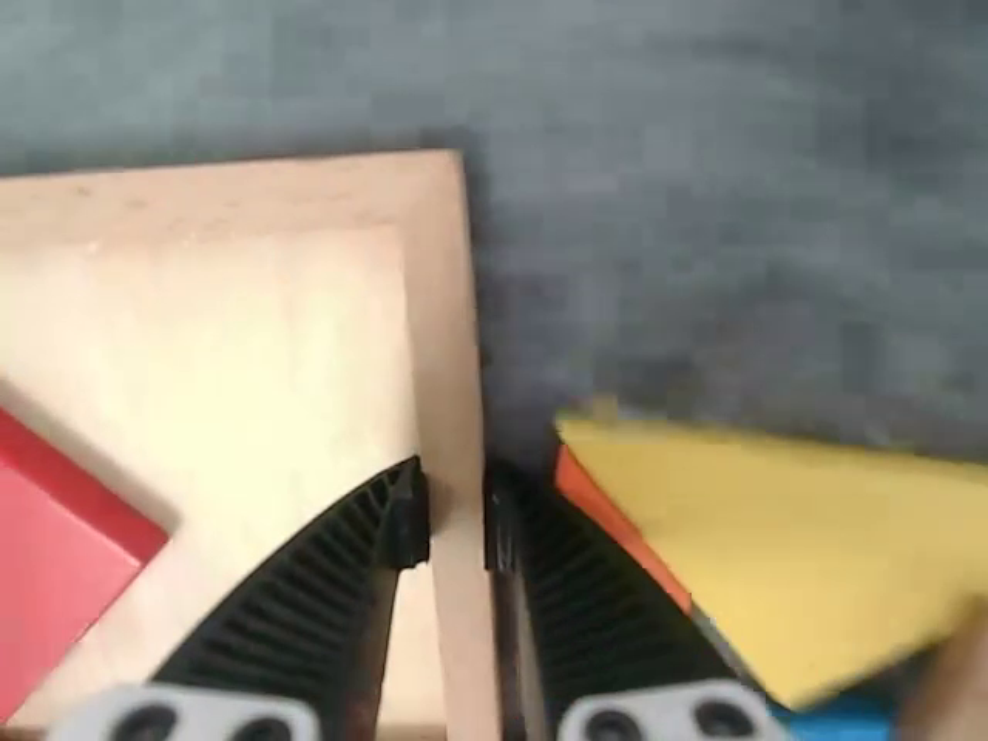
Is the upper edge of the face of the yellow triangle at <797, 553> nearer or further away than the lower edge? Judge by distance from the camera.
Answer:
nearer
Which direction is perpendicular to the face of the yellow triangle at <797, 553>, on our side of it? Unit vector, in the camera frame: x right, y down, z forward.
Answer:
(-0.07, 0.37, -0.93)
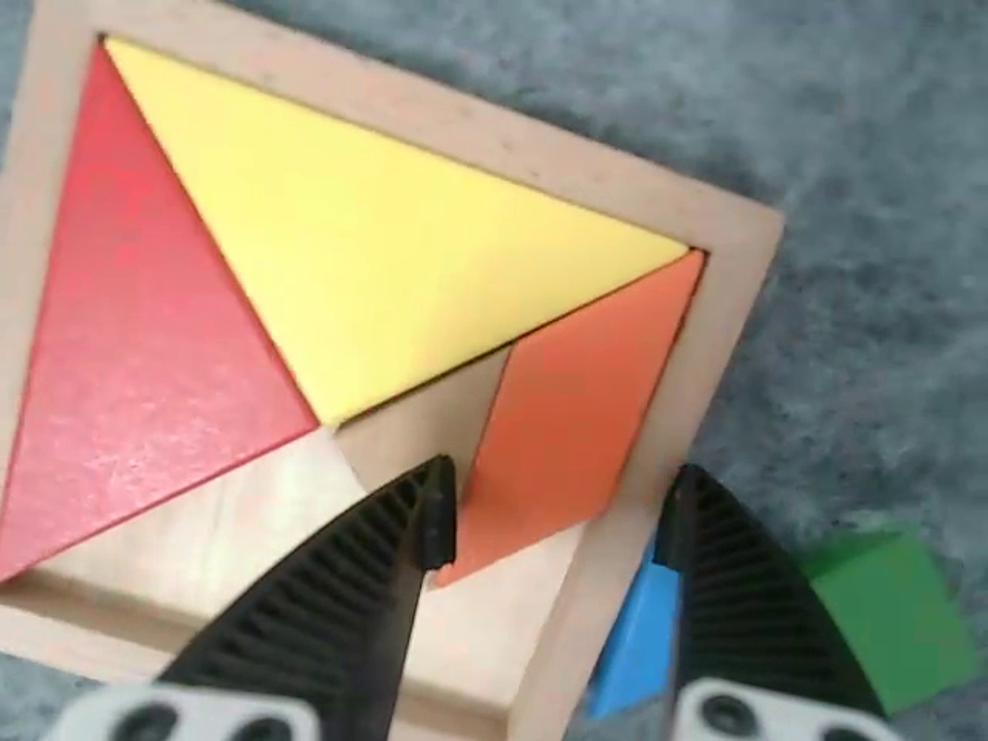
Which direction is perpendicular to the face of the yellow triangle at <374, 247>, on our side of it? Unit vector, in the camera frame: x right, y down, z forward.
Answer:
(0.01, 0.26, -0.97)
